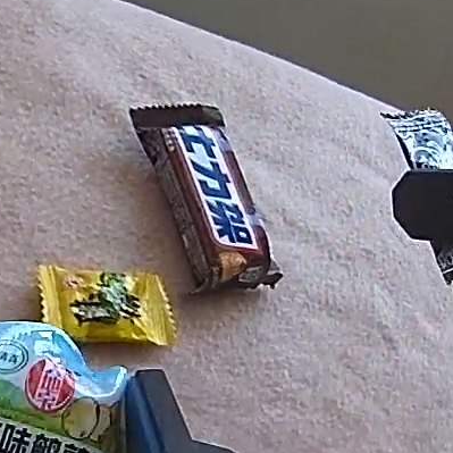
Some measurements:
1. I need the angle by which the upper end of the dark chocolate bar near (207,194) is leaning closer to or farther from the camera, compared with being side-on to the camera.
26° farther from the camera
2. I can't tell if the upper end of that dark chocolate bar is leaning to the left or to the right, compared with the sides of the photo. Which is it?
To the left
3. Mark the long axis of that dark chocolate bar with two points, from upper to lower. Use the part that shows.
(166,92) and (245,297)
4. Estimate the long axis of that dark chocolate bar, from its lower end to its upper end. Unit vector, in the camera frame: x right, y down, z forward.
[-0.33, -0.86, 0.38]
